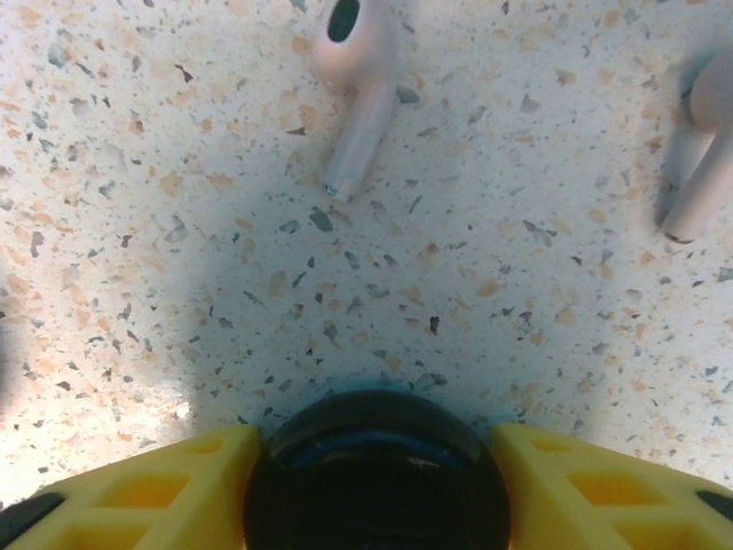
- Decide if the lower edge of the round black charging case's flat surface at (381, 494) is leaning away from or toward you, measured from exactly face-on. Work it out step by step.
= Normal (right, down, forward): x=-0.04, y=0.12, z=-0.99
Result: away
